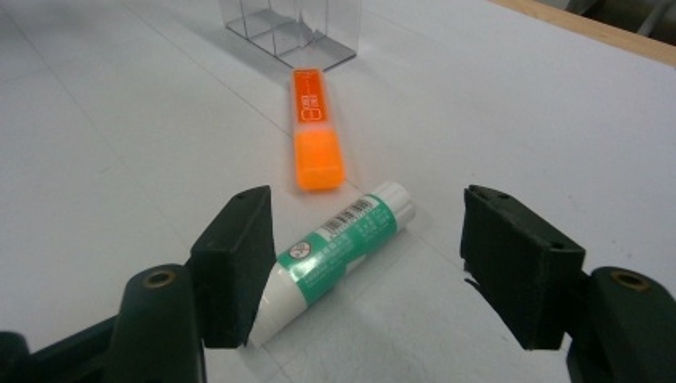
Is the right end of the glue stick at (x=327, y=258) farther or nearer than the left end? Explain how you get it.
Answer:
Ends: right (x=405, y=190); left (x=242, y=331)
Axis, left to right (right, down, forward): [0.73, -0.57, 0.39]
Result: farther
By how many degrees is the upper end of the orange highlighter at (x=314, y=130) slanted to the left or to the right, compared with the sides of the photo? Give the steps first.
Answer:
Ends: upper (x=304, y=68); lower (x=322, y=189)
Result: to the left by 8°
